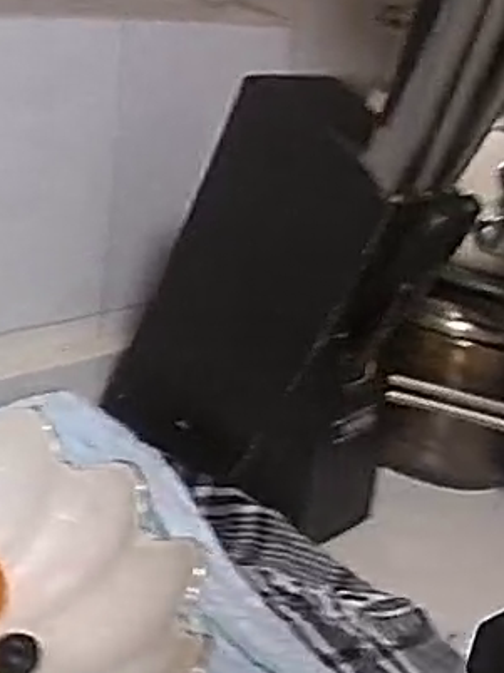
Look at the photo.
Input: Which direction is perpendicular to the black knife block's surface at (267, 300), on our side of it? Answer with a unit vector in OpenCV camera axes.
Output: x=-0.62, y=0.17, z=-0.77
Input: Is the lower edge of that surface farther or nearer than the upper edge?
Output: farther
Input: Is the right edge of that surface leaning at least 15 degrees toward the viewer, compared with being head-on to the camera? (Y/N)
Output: Y
